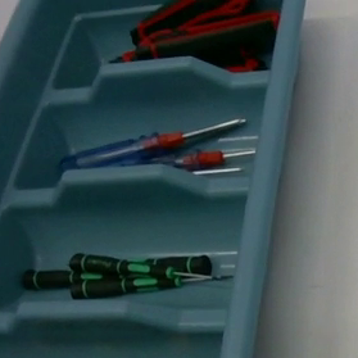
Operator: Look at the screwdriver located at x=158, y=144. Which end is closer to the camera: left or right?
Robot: Right
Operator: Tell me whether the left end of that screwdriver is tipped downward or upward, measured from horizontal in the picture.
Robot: Down
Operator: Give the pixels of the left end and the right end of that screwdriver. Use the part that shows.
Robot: x=60, y=167 and x=246, y=123
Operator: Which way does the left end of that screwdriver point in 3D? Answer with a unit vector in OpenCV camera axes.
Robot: [-0.93, 0.27, 0.23]
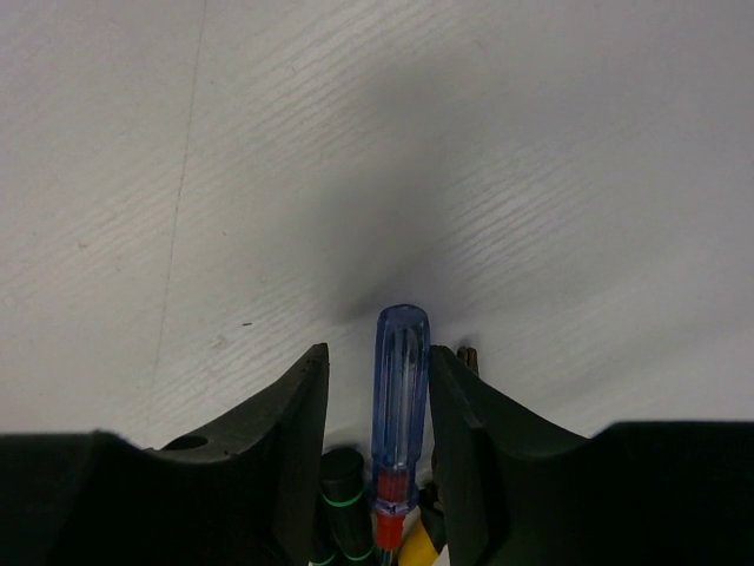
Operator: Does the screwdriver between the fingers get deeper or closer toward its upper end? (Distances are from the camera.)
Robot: Closer
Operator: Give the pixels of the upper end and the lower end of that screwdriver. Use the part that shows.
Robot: x=404, y=304 and x=390, y=565
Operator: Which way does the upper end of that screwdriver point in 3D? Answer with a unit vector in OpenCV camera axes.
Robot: [0.03, -0.95, -0.30]
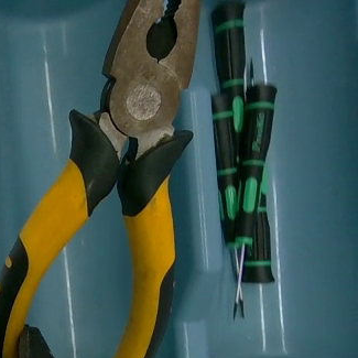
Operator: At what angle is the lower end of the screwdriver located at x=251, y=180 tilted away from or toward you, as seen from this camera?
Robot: 1 degree toward
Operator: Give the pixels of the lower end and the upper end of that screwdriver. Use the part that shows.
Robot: x=241, y=269 and x=262, y=83
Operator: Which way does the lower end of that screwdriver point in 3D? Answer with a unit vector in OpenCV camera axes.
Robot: [-0.05, 1.00, -0.02]
